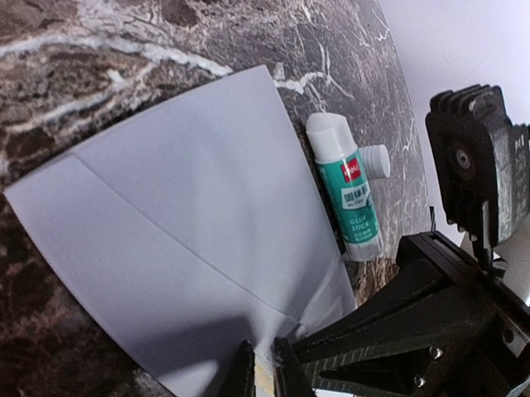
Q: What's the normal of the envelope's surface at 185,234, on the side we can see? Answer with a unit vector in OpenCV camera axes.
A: [0.77, -0.08, -0.64]
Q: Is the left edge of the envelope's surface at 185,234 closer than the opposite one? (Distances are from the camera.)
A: yes
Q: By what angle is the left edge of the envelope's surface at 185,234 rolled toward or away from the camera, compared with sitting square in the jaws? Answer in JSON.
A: {"direction": "toward", "degrees": 50}
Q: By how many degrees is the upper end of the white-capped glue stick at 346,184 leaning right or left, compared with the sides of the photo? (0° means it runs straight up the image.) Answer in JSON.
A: {"direction": "left", "degrees": 17}
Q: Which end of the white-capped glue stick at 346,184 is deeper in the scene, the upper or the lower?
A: lower
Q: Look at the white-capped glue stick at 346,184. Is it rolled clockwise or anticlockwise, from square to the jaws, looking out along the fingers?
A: anticlockwise
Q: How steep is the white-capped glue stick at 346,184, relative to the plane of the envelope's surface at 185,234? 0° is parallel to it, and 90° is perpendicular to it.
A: 0°
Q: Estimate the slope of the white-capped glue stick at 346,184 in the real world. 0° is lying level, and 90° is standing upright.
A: 0°
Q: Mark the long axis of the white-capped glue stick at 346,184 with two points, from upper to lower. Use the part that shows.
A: 321,110 and 367,260
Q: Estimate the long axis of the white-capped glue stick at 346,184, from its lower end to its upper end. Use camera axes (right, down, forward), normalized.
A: [-0.38, -0.85, -0.37]
